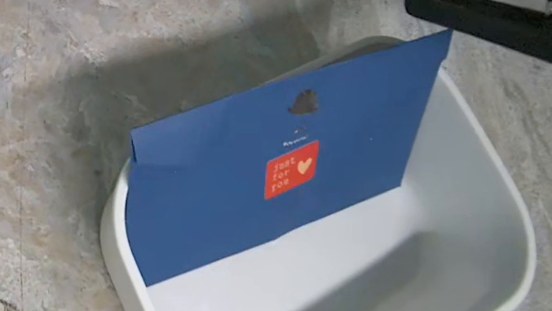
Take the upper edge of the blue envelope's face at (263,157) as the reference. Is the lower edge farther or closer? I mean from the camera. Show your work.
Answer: Normal (right, down, forward): [0.65, 0.50, -0.58]
Result: Farther
